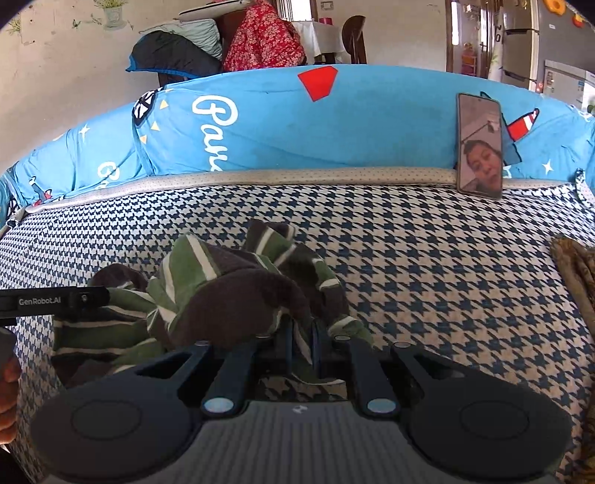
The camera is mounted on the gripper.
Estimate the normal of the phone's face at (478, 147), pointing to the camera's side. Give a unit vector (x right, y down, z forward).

x=-0.31, y=0.10, z=-0.95

